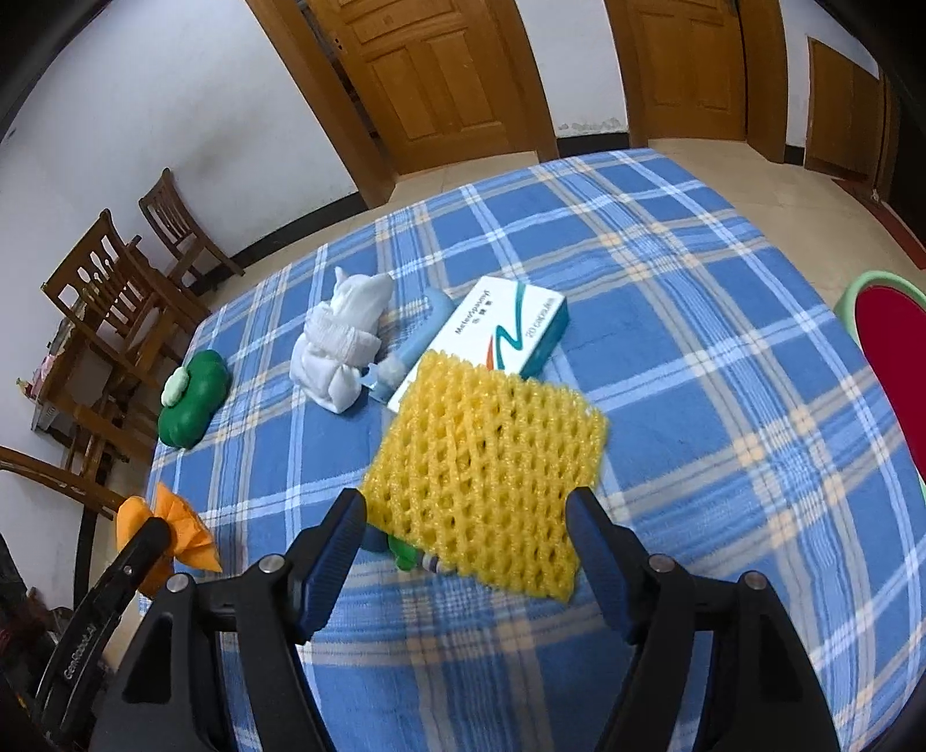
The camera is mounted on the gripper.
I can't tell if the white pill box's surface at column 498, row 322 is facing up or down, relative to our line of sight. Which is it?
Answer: up
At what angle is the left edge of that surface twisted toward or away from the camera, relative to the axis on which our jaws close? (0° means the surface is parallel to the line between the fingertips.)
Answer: away by 18°
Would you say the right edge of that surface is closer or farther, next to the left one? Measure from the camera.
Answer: closer
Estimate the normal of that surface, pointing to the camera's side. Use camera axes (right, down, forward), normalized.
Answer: x=-0.30, y=-0.53, z=-0.79
